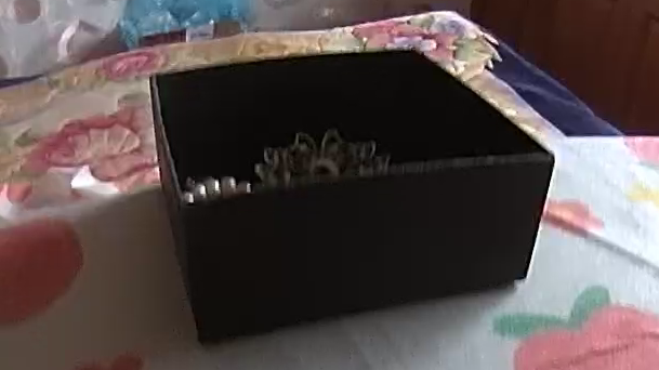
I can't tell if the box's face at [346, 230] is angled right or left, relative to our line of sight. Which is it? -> right
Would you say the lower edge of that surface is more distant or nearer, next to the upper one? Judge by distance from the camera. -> more distant
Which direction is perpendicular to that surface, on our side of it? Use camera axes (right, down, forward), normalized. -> [0.30, 0.46, -0.84]
